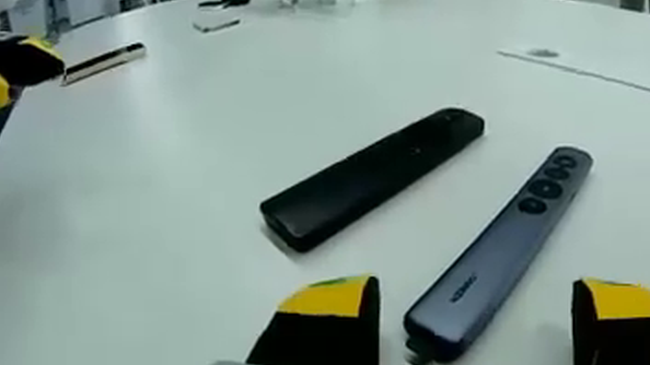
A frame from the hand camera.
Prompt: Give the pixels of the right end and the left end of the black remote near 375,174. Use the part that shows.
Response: 478,112 and 273,234

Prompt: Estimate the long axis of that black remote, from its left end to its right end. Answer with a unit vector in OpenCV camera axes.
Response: [0.79, -0.43, 0.43]

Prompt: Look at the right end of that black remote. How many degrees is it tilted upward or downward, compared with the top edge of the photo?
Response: 31 degrees up

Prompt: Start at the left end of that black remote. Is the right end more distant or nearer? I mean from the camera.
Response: More distant

